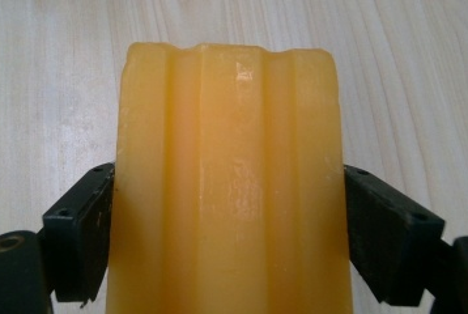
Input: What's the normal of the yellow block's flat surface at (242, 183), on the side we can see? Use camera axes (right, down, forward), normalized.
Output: [0.14, -0.16, -0.98]
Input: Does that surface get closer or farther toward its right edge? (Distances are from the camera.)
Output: Farther
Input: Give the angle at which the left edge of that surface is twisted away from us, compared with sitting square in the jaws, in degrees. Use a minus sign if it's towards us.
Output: 0
